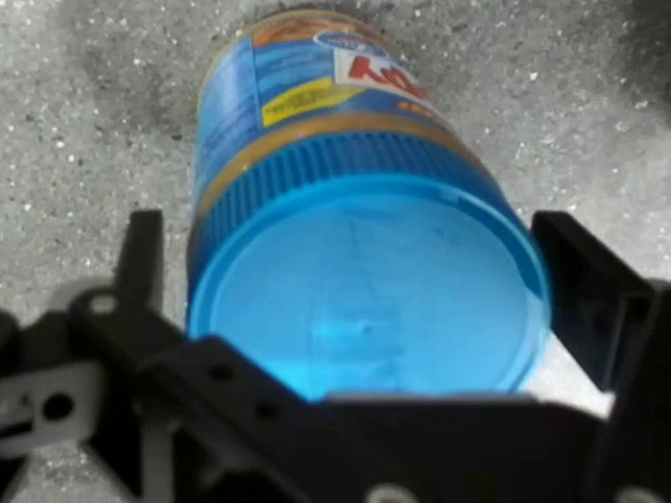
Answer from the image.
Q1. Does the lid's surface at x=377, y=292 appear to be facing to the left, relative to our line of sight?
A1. no

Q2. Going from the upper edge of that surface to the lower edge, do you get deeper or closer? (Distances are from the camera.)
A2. deeper

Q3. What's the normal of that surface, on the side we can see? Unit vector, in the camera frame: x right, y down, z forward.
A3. [0.13, 0.49, -0.86]

